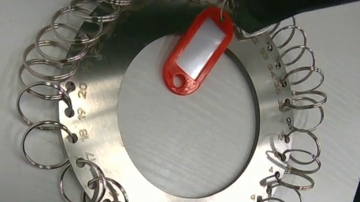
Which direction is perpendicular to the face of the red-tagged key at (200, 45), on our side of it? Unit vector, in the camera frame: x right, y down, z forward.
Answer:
(0.39, -0.15, -0.91)
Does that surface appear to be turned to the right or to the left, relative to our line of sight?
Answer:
to the right
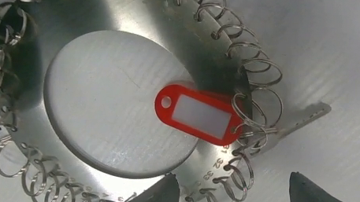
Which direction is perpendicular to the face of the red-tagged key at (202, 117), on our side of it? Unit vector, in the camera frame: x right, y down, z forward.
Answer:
(-0.20, 0.24, -0.95)
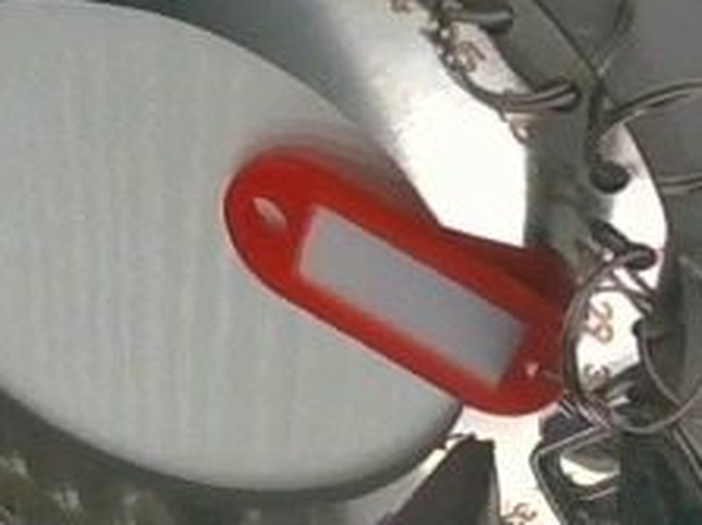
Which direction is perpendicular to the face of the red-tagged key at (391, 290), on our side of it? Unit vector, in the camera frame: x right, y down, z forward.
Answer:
(-0.32, 0.50, -0.80)
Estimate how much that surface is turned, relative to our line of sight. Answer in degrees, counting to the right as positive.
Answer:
-20
